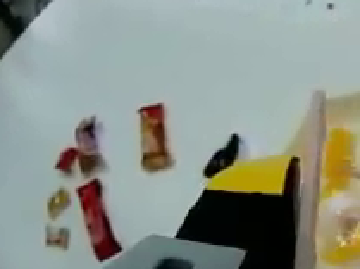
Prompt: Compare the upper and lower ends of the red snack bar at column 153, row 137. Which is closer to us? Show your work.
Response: Ends: lower column 157, row 170; upper column 151, row 103
Axis, upper to lower (right, down, forward): (0.08, 0.81, -0.57)
Result: The lower end.

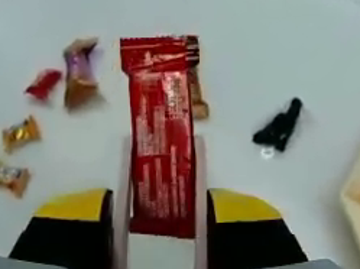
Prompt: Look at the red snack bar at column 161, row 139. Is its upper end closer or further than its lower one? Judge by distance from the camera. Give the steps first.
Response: Ends: upper column 158, row 37; lower column 164, row 239
Axis, lower to upper (right, down, forward): (-0.05, -0.98, 0.17)
Result: Further.

